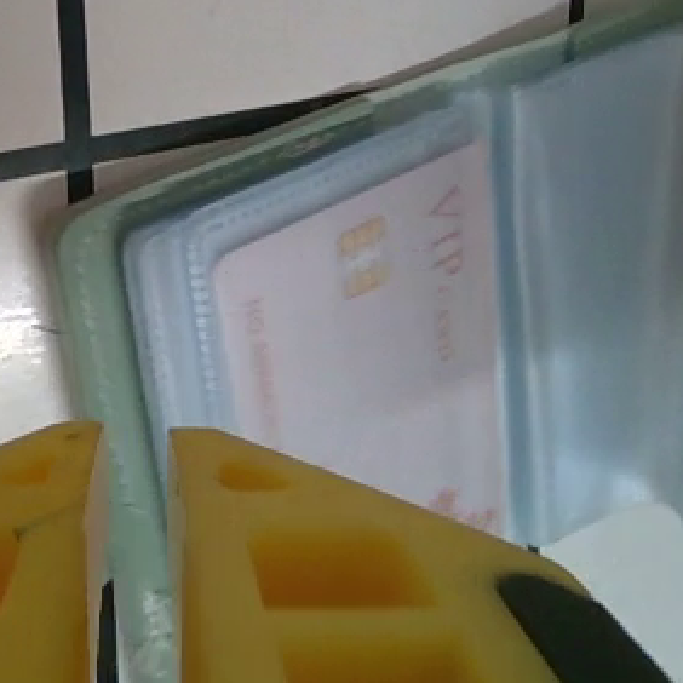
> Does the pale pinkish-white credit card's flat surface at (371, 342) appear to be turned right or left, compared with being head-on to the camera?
right
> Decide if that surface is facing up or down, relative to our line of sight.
down
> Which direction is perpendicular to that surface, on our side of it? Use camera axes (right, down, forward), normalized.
(0.62, 0.36, -0.70)
